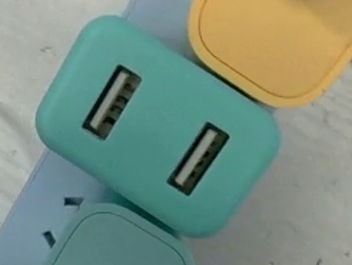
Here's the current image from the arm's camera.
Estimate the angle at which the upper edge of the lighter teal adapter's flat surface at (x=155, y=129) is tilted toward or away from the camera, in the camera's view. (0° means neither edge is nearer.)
3 degrees toward
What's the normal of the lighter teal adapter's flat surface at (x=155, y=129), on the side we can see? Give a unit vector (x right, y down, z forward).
x=0.02, y=0.05, z=-1.00
